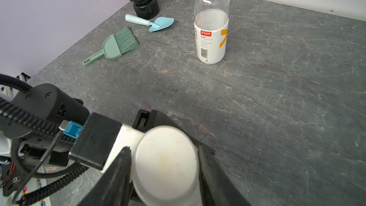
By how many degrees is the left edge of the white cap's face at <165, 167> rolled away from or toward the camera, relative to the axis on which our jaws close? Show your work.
Normal (right, down, forward): [0.11, -0.32, -0.94]
Line between the fingertips: [0.99, 0.00, 0.13]
Result: 1° away
